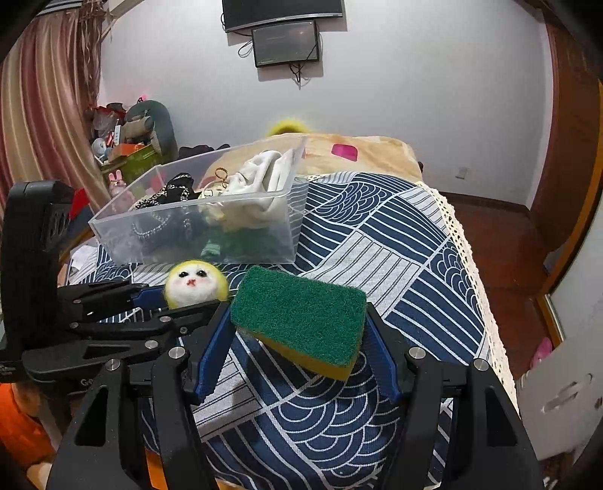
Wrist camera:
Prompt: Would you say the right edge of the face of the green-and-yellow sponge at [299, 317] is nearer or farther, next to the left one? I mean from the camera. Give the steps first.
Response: Normal (right, down, forward): [-0.18, -0.58, -0.79]
Result: Nearer.

